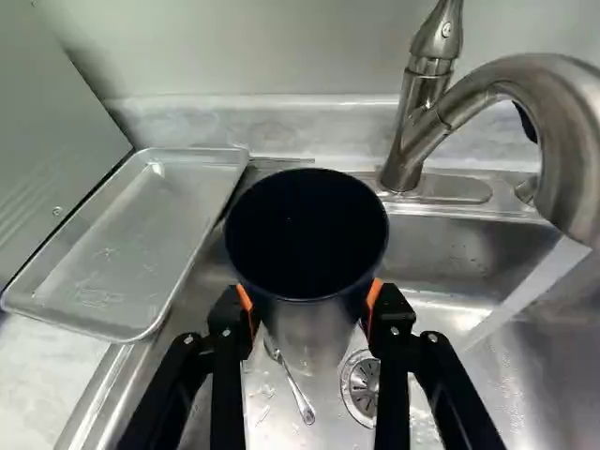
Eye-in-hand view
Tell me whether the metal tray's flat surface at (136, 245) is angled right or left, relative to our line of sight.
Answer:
left
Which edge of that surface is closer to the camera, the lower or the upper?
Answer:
lower
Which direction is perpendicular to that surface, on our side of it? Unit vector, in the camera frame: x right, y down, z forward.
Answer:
(-0.11, -0.63, -0.77)
